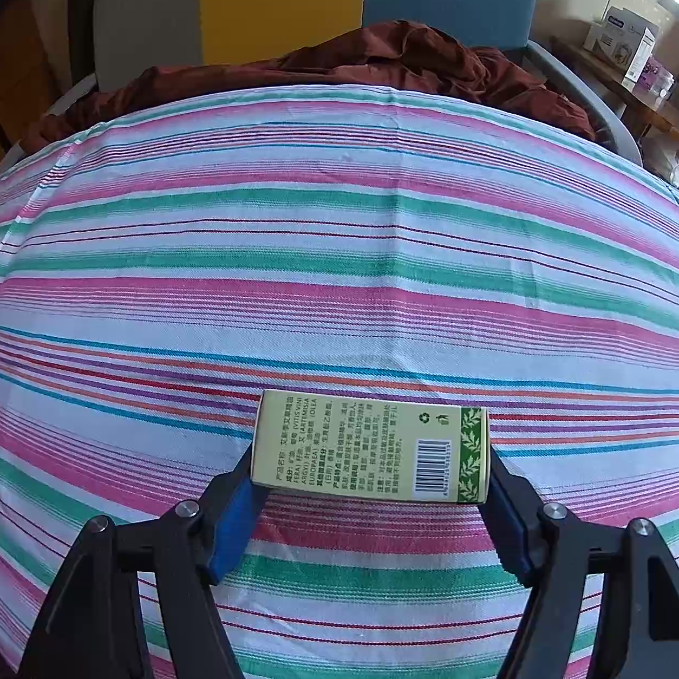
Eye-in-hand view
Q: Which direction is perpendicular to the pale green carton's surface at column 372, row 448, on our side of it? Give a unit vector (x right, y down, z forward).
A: [-0.10, -0.40, -0.91]
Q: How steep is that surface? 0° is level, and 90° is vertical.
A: 5°.
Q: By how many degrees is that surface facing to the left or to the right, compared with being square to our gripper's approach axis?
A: 1° left.
